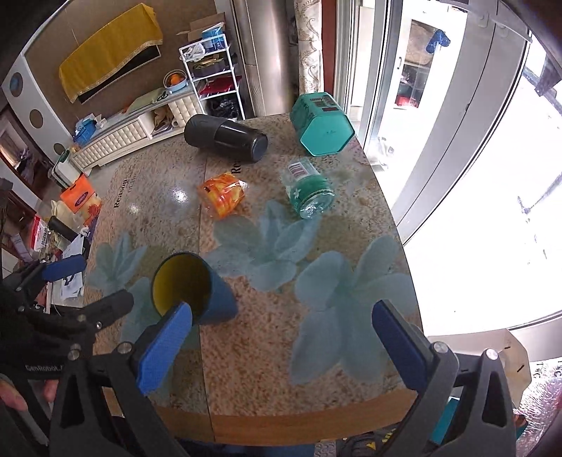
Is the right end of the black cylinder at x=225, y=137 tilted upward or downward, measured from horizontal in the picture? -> Down.
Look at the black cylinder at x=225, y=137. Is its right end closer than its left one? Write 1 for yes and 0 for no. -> 1
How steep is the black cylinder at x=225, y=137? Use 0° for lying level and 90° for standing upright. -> 9 degrees.
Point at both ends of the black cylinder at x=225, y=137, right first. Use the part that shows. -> x=265, y=152 and x=185, y=125
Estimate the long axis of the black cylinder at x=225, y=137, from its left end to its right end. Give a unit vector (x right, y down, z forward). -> (0.88, 0.45, -0.16)
